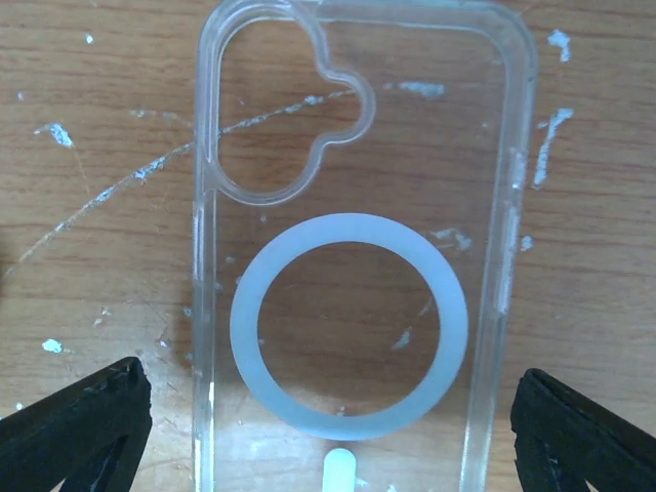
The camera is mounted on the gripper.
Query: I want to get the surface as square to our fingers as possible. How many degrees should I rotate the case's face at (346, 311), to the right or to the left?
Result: Turn it to the left by 1 deg
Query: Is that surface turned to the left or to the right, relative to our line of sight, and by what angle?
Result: To the right by 3 deg
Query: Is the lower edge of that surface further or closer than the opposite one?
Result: Further
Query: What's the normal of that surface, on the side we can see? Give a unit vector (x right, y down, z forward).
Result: (0.00, 0.14, -0.99)
